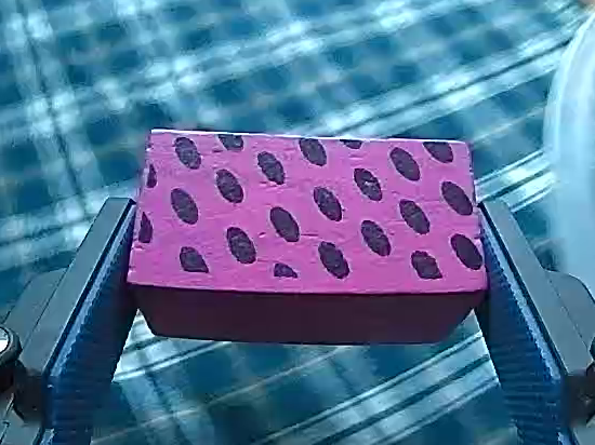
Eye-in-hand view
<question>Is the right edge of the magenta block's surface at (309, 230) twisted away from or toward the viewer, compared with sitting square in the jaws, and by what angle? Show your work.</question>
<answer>Normal (right, down, forward): [0.03, -0.47, -0.88]
Line between the fingertips: [1.00, 0.00, 0.01]
Result: 1 deg away</answer>
